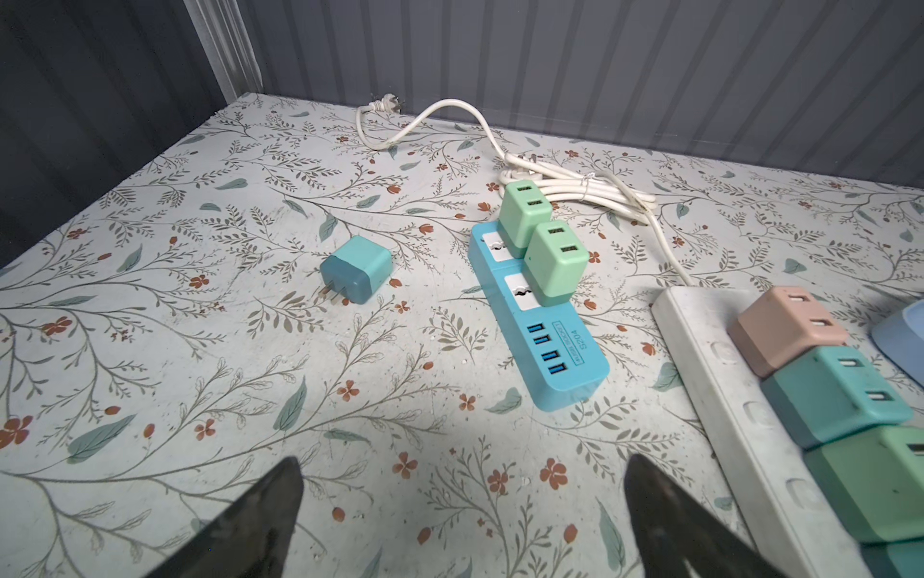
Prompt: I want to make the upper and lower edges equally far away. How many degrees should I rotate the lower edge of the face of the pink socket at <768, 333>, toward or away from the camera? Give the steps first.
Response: Normal (right, down, forward): (-1.00, 0.01, -0.06)
Result: Turn it toward the camera by 4 deg.

